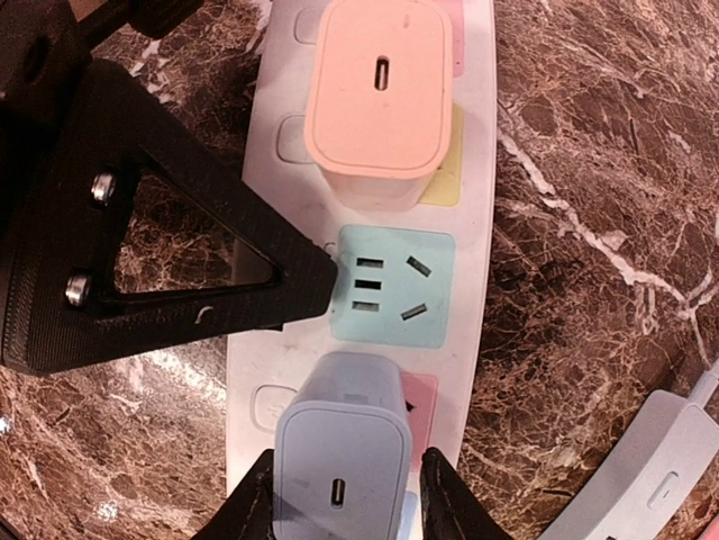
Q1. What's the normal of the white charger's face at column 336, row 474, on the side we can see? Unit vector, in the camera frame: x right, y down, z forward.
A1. x=-0.05, y=0.03, z=-1.00

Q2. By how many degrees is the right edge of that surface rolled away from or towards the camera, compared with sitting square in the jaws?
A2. 4 degrees towards the camera

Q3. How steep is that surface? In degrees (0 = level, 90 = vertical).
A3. 1 degree

